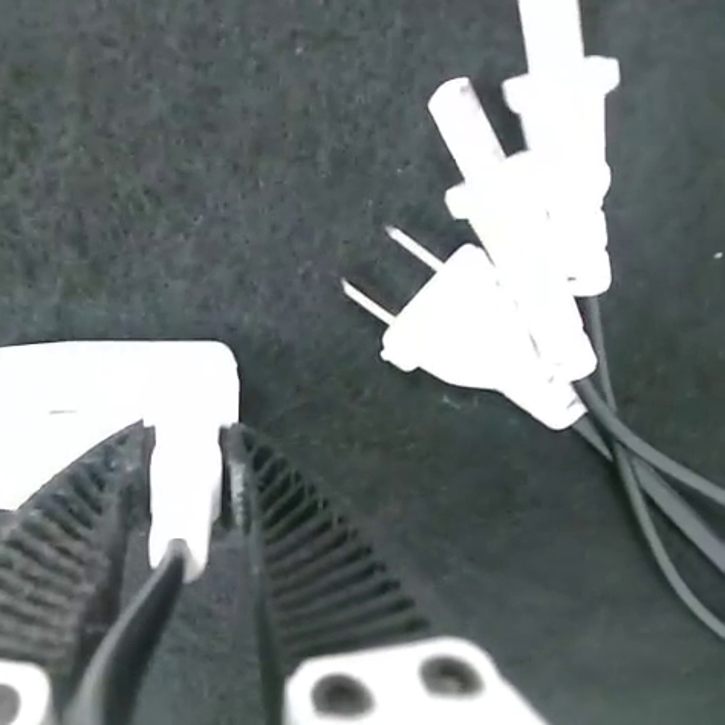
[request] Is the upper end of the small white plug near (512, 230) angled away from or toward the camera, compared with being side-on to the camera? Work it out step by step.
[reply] Ends: upper (445, 82); lower (580, 378)
Axis, lower to upper (right, down, forward): x=-0.45, y=-0.80, z=-0.40
Result: toward
